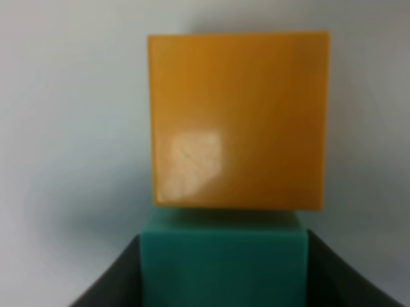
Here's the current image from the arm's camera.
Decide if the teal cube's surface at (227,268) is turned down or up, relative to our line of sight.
Down
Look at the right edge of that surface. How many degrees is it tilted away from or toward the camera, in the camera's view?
Toward the camera by 2 degrees
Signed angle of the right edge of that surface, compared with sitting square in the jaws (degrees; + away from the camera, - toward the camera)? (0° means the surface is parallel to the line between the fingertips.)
-5
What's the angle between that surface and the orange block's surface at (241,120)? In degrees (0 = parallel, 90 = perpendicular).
2 degrees
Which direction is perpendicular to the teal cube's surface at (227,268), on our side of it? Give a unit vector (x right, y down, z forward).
(-0.08, 0.12, -0.99)
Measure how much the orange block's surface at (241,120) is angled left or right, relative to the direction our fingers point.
Left by 7 degrees
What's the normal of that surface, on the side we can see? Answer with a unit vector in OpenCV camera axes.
(-0.12, 0.13, -0.98)
